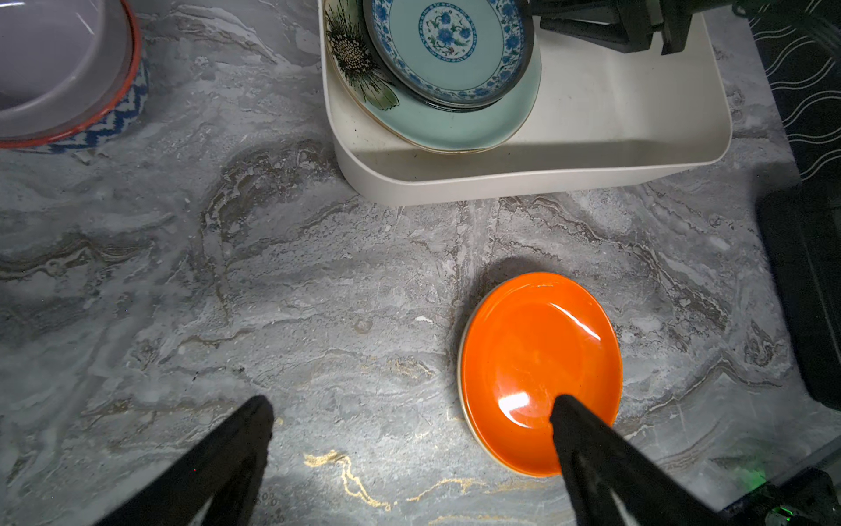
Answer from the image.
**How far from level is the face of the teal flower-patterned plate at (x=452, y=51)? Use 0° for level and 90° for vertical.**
4°

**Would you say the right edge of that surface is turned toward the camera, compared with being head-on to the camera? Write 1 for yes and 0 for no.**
0

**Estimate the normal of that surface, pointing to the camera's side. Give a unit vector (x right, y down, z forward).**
(0.24, -0.05, -0.97)

